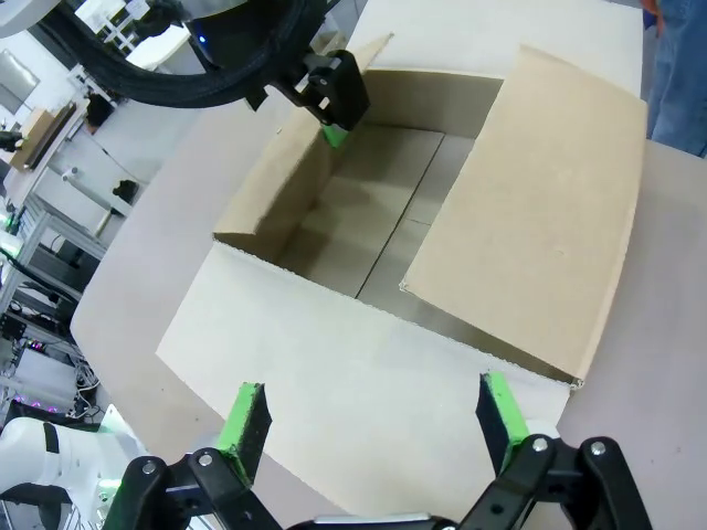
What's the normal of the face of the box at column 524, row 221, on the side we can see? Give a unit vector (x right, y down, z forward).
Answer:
[-0.17, -0.33, -0.93]
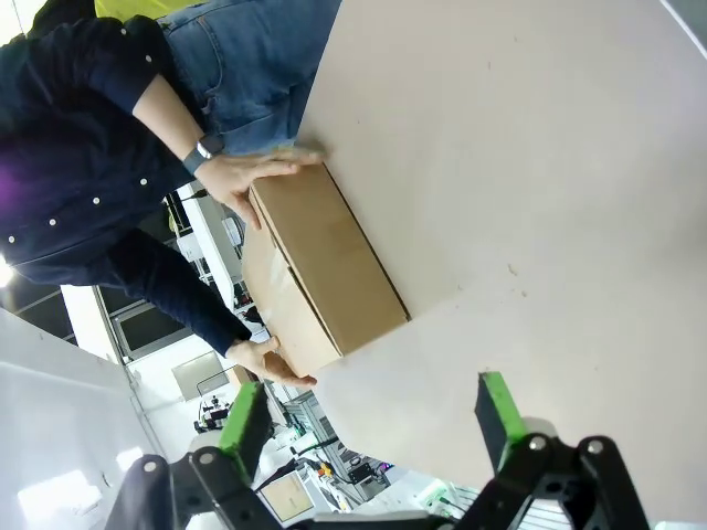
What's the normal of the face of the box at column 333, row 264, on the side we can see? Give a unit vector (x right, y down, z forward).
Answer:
[0.32, -0.33, -0.89]
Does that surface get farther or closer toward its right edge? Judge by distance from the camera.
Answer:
Farther
